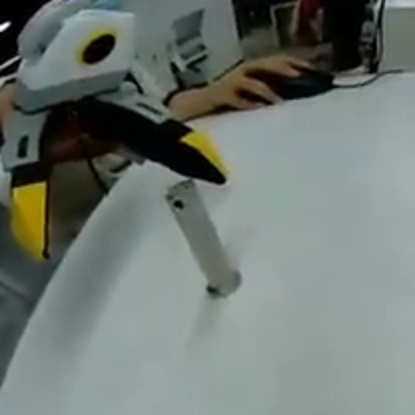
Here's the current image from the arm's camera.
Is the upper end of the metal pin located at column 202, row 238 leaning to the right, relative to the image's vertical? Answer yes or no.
No
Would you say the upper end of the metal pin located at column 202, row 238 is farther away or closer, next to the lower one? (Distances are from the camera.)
Closer
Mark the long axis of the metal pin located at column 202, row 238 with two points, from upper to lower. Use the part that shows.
column 177, row 184 and column 229, row 293
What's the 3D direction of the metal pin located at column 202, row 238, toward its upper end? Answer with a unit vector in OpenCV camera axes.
[-0.37, -0.80, -0.47]
